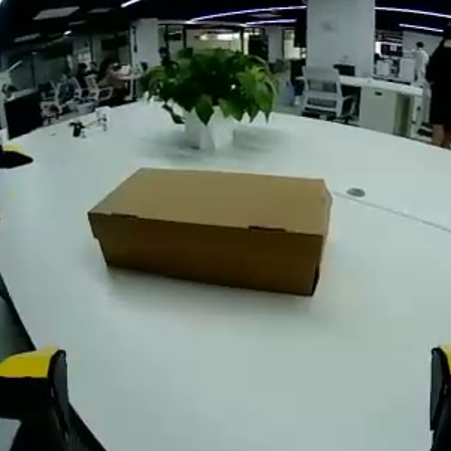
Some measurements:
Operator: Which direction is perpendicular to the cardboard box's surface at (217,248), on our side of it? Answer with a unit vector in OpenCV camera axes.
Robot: [-0.27, 0.54, -0.80]
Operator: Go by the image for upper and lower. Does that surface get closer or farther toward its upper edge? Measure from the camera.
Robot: closer
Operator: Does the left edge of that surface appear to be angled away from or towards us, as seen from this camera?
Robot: away
